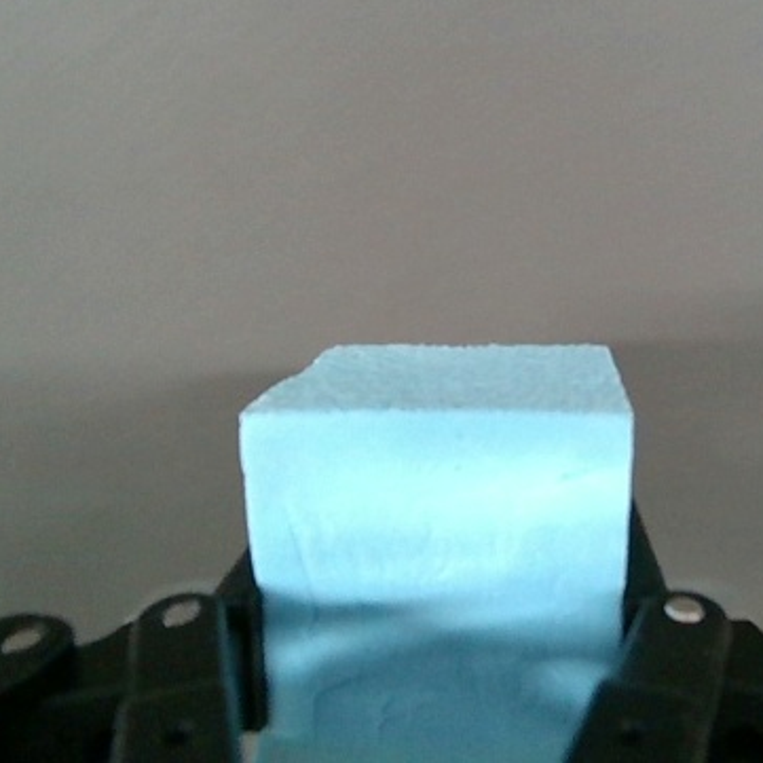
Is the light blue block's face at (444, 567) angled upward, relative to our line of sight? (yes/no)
No
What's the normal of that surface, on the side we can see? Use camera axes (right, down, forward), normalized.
x=-0.13, y=0.25, z=-0.96
